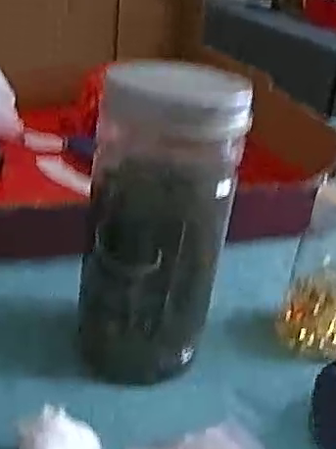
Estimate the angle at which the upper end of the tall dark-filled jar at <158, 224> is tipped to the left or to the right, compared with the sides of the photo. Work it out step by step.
Ends: upper <178, 59>; lower <132, 387>
Result: To the right by 8 degrees
